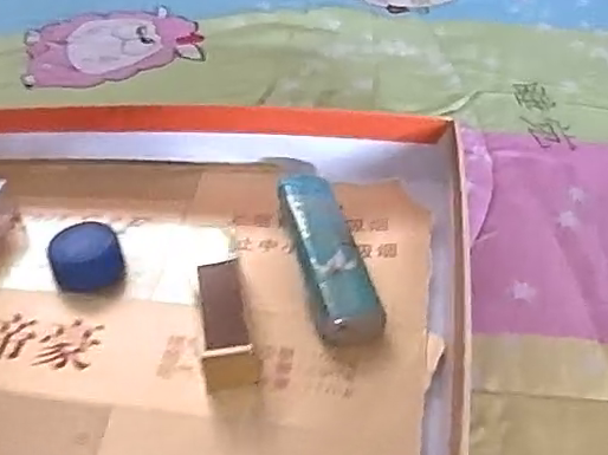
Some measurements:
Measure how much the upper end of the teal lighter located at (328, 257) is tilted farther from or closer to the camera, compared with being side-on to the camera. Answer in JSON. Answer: {"direction": "farther", "degrees": 45}
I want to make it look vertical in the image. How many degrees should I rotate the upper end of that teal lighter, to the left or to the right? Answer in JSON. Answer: {"turn": "right", "degrees": 20}
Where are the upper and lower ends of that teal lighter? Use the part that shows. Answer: (295, 167) and (359, 348)
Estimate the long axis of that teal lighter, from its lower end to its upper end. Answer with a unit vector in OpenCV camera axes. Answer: (-0.22, -0.64, 0.73)
